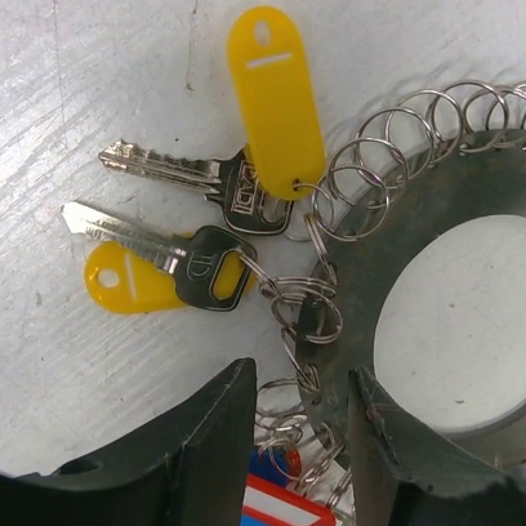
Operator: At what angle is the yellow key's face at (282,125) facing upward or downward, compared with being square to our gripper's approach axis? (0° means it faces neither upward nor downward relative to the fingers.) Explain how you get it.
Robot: Normal (right, down, forward): (0.29, 0.27, -0.92)
Fingers: (0.09, -0.71, 0.70)
Result: 28° up
